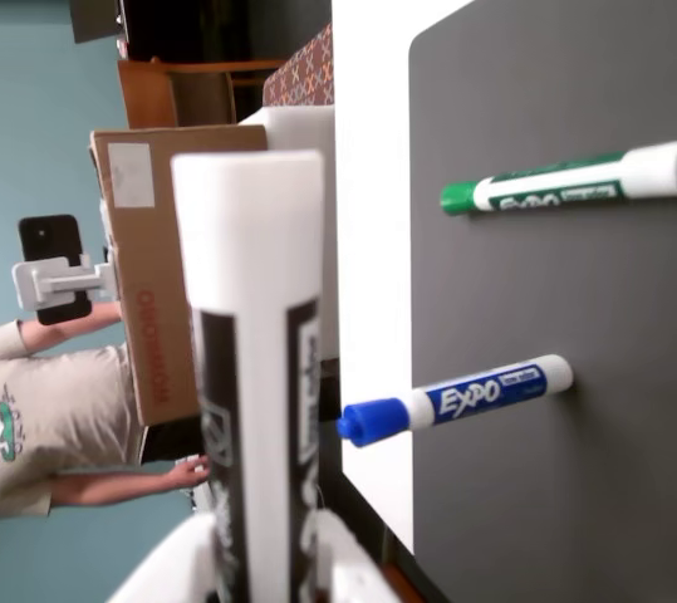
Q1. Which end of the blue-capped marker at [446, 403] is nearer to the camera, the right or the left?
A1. The left end

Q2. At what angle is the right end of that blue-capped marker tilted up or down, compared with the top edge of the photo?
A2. 15° up

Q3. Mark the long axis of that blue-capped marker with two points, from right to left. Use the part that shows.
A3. [571, 368] and [338, 432]

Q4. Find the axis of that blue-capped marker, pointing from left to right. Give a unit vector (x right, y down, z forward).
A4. [0.88, -0.15, 0.45]

